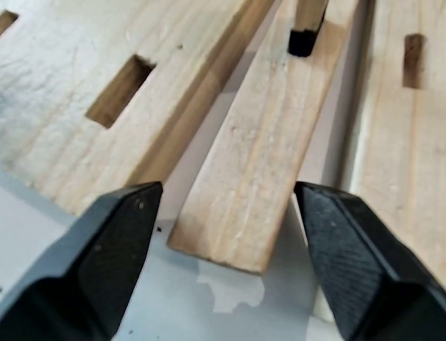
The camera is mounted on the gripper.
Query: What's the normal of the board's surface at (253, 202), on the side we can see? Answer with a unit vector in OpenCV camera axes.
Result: (-0.09, -0.36, -0.93)
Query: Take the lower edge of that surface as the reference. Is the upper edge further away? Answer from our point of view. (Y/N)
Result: Y
